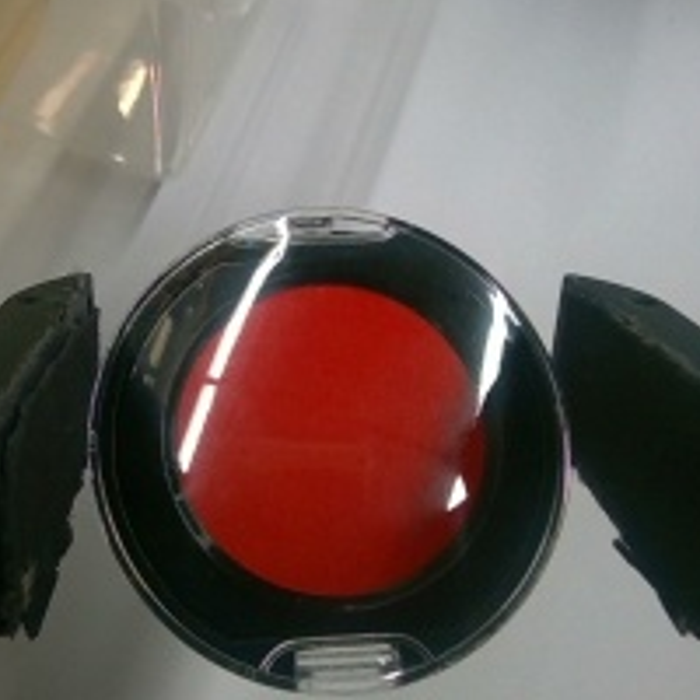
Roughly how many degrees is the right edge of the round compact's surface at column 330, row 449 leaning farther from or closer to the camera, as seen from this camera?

6 deg farther

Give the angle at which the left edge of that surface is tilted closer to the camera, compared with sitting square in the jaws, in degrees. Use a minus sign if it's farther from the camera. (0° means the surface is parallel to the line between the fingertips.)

1

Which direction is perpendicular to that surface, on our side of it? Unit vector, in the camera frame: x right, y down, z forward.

(0.14, -0.22, -0.97)

